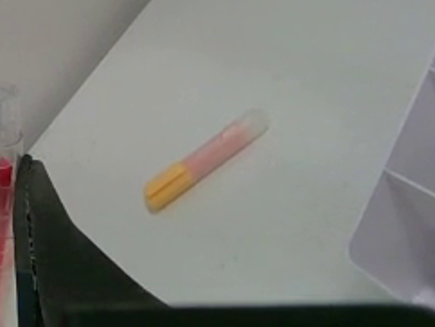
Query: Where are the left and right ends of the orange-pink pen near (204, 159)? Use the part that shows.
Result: (145, 203) and (266, 115)
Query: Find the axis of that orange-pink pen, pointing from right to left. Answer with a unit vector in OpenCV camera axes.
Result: [-0.80, 0.60, -0.02]
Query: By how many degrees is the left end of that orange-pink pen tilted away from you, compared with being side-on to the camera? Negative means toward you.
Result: 0
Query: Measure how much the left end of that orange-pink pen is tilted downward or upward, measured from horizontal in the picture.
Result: downward by 36 degrees
